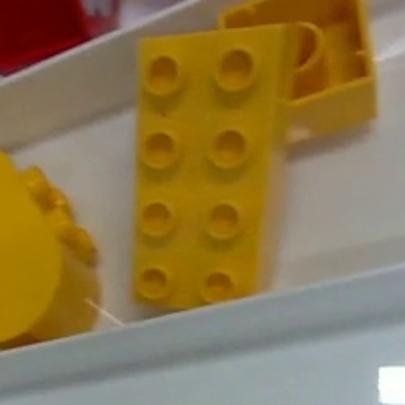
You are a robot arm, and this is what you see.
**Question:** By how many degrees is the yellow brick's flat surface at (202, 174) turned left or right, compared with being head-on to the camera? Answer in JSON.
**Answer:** {"direction": "left", "degrees": 14}

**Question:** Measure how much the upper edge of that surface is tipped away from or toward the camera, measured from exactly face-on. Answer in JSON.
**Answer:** {"direction": "toward", "degrees": 5}

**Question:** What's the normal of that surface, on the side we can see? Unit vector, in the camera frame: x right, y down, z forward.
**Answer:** [-0.24, 0.12, -0.96]

